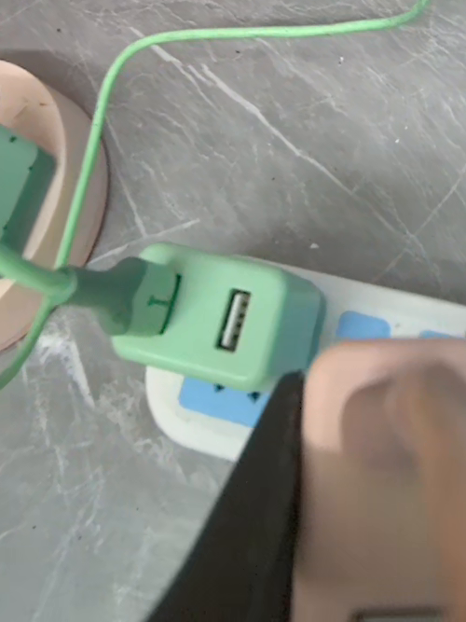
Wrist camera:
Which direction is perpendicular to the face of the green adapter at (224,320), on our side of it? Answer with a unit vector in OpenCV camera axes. [-0.26, -0.09, -0.96]
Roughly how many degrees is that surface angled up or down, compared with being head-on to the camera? 5 degrees up.
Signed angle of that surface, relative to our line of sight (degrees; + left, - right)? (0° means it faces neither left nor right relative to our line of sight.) 16
